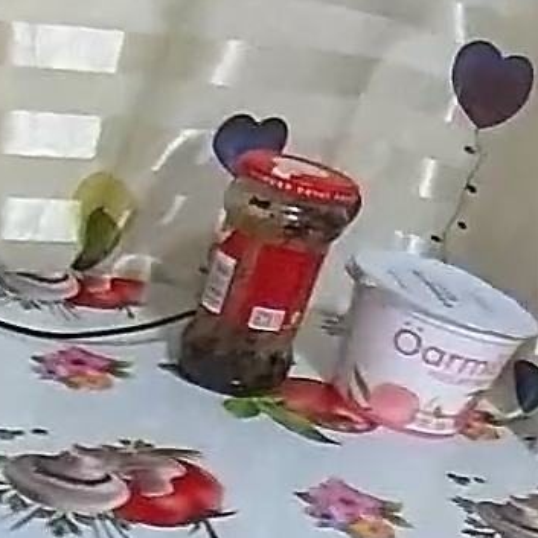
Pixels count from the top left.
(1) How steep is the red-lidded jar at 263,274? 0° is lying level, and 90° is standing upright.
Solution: 88°
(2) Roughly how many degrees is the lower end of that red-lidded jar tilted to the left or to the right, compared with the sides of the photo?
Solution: 18° left
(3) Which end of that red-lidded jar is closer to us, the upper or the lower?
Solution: Upper
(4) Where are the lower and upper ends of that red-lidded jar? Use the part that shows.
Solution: 227,393 and 302,157
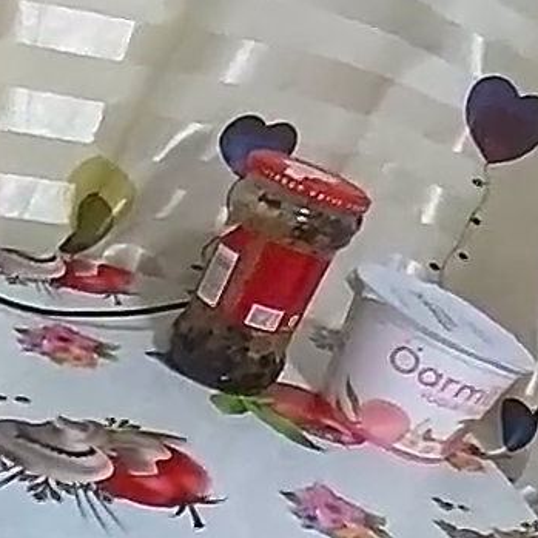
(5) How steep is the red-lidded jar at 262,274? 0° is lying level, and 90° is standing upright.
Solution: 89°
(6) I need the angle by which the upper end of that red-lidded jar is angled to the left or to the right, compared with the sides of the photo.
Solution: 24° right
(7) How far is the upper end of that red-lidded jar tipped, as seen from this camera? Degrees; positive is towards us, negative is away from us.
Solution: 15
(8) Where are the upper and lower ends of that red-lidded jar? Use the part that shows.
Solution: 313,164 and 213,388
